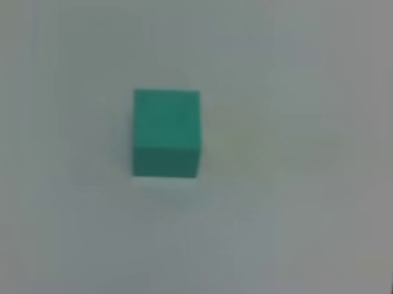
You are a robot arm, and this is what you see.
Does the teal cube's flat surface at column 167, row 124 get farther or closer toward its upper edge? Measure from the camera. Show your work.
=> Normal (right, down, forward): [0.15, -0.43, -0.89]
Result: Farther
